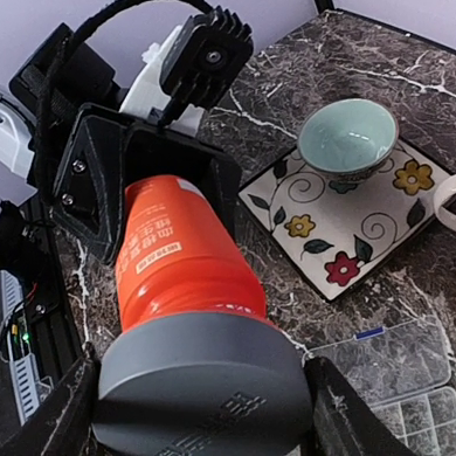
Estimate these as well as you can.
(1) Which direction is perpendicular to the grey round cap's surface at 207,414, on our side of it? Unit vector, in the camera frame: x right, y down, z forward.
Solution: (0.09, 0.42, -0.90)
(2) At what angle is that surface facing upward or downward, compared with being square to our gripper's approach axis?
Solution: Upward by 8°.
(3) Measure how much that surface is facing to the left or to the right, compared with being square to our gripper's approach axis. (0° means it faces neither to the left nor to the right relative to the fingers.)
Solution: To the right by 2°.
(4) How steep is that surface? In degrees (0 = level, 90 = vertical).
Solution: 65°.
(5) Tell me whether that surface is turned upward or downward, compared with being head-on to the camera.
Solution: Downward.
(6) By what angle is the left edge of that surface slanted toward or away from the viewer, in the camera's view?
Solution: Toward the viewer by 3°.
